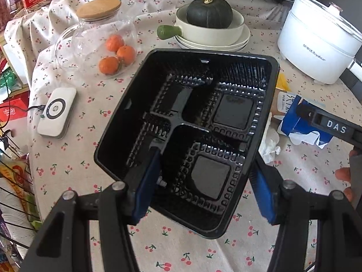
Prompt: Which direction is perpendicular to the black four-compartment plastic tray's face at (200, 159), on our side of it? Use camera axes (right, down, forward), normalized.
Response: (-0.43, -0.30, -0.85)

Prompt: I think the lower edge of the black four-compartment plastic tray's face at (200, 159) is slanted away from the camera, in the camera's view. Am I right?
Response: No.

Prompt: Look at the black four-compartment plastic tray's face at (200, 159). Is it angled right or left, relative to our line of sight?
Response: Left.

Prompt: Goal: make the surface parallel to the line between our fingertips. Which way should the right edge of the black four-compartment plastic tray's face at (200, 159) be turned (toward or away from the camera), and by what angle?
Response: Turn it away from the camera by 20 degrees.

